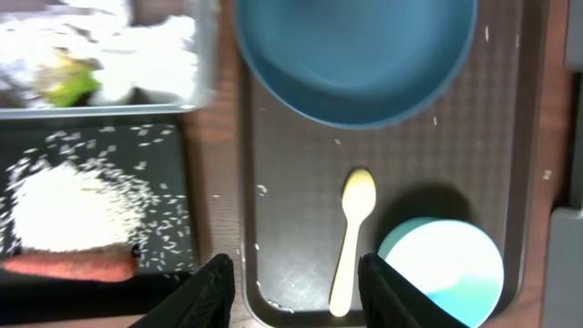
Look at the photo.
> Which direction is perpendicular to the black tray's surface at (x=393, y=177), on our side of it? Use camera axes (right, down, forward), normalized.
x=0.04, y=0.11, z=-0.99
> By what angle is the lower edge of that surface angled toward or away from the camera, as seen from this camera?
away by 10°
